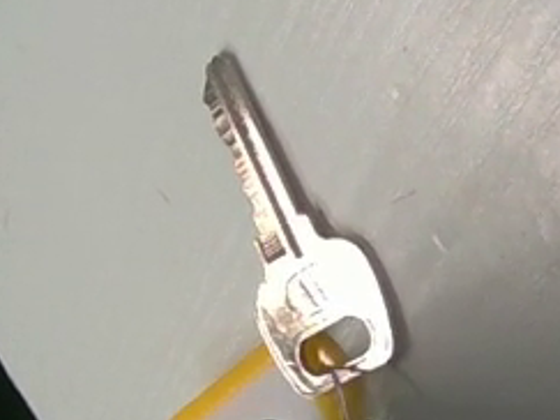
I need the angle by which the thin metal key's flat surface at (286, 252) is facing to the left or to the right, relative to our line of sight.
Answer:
left by 42°
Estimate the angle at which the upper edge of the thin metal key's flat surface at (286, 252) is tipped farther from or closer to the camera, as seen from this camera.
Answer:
closer by 6°
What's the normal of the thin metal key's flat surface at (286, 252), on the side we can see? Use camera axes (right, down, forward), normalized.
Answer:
(-0.67, 0.05, -0.74)
